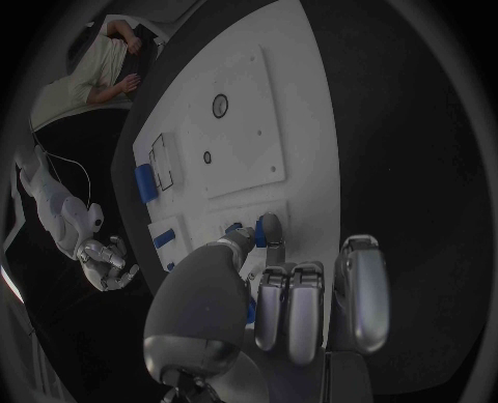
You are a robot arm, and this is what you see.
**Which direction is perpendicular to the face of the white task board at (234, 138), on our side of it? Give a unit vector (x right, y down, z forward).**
x=-0.49, y=0.20, z=-0.85

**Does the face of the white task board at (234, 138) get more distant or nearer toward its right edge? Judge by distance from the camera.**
nearer

